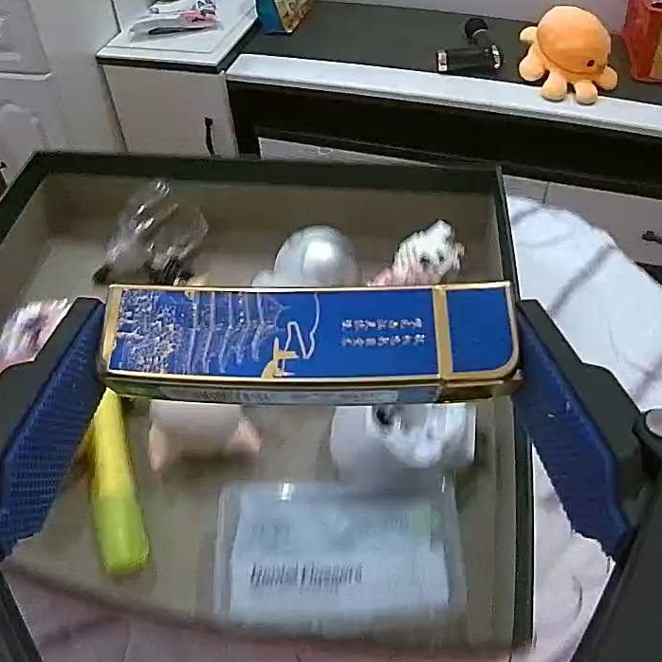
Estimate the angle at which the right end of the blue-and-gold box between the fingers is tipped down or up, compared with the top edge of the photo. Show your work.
Ends: right x=518, y=338; left x=100, y=343
Result: Up by 1 degree
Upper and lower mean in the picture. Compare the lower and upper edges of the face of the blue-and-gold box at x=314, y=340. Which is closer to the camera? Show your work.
Normal (right, down, forward): [-0.01, -0.39, -0.92]
Result: Lower
